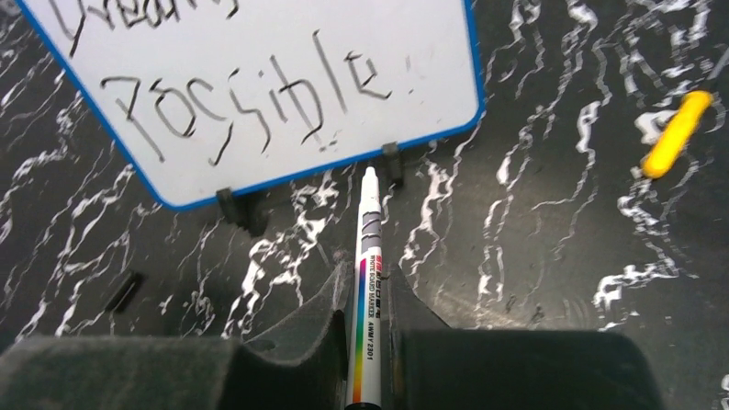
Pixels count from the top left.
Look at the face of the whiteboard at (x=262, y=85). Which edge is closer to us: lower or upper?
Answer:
upper
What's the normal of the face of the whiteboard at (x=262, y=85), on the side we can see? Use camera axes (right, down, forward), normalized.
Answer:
x=0.02, y=0.51, z=-0.86
